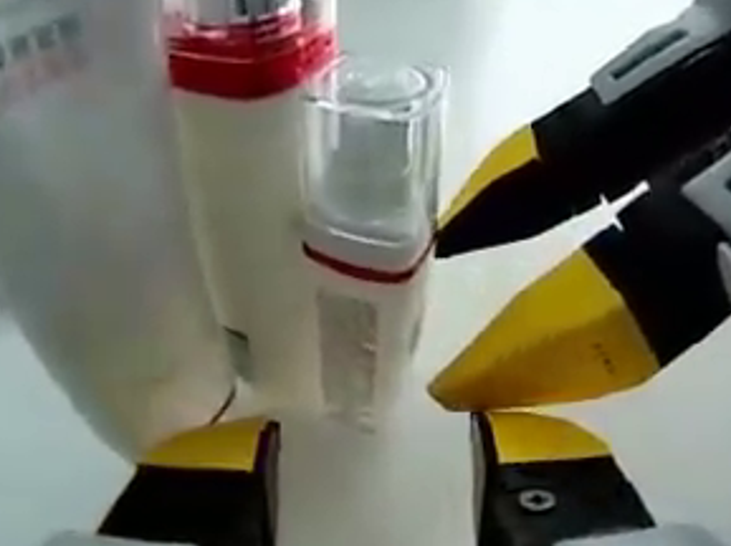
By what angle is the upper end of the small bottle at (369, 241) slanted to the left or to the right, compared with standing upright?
2 degrees to the left
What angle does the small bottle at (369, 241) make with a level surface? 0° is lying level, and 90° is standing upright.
84 degrees
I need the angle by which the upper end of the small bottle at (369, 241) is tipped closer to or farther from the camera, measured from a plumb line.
6 degrees farther from the camera
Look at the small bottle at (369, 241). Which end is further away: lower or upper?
the lower end
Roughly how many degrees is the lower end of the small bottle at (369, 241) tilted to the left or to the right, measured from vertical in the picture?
1 degree to the left
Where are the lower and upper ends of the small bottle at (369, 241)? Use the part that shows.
(367, 425) and (371, 57)
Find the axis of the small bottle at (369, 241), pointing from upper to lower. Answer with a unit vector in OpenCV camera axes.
x=0.00, y=0.77, z=0.64
